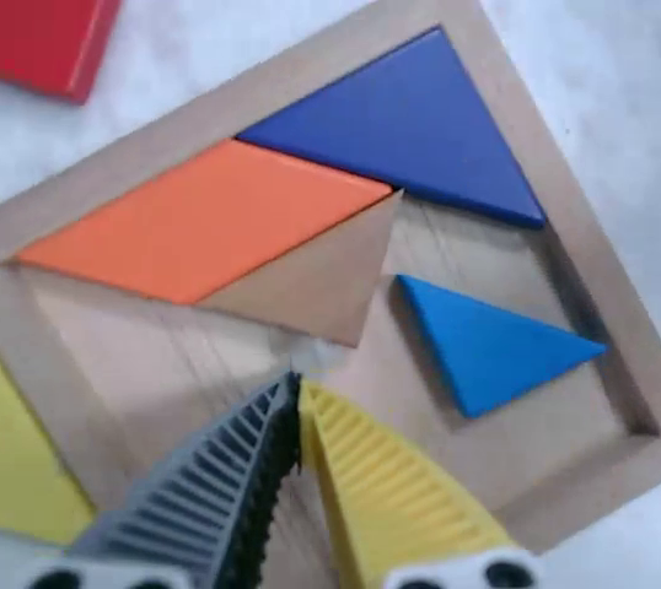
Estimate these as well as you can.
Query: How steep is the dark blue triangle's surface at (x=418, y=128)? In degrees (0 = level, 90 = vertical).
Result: 1 degree
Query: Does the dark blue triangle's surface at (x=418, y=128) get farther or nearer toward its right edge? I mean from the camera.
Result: Farther
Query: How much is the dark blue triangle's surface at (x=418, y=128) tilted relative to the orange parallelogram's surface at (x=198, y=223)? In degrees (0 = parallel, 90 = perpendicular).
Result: 1 degree
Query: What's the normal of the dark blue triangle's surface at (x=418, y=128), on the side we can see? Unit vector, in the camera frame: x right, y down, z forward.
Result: [0.09, 0.00, -1.00]
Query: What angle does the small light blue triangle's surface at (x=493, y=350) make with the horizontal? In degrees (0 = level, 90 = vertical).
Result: 3 degrees
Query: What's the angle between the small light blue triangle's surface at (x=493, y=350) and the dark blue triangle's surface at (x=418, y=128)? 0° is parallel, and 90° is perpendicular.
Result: 3 degrees
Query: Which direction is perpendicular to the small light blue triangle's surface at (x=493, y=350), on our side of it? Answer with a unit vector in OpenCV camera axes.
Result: [0.05, -0.01, -1.00]
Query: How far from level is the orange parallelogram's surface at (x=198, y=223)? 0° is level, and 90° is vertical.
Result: 1 degree
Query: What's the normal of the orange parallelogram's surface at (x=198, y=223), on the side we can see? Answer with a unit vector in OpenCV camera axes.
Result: [0.08, 0.02, -1.00]
